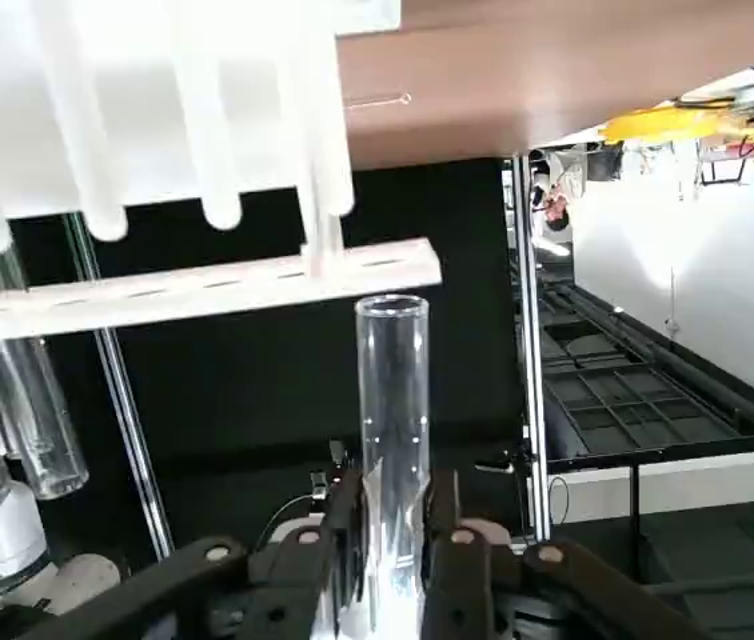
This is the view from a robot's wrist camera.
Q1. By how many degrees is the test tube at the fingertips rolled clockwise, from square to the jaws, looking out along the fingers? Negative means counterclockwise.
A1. 1

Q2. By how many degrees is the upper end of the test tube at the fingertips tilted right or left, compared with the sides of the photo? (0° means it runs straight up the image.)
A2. 0°

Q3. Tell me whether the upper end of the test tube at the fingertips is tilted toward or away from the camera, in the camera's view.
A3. Toward the camera

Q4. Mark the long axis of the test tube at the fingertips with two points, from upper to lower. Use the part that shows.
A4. (392, 295) and (395, 639)

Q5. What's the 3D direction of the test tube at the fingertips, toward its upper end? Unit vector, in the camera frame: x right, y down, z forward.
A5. [-0.01, -0.98, -0.17]

